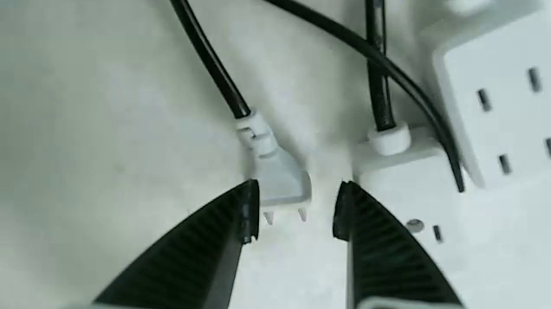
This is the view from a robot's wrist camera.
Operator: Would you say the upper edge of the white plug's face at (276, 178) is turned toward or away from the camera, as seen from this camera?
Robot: toward
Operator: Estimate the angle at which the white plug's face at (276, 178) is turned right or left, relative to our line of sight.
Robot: 0°
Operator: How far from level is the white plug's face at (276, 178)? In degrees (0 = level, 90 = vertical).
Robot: 13°
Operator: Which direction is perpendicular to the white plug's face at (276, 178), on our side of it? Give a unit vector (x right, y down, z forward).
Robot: [-0.01, 0.36, -0.93]
